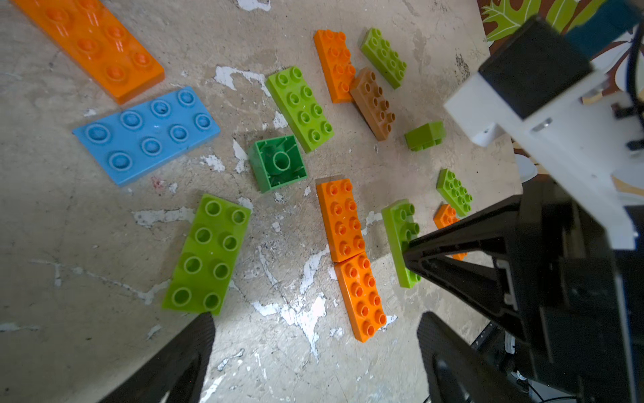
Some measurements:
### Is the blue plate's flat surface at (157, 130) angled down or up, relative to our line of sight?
up

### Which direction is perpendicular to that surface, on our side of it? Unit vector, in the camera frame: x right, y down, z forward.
(0.54, -0.15, -0.83)

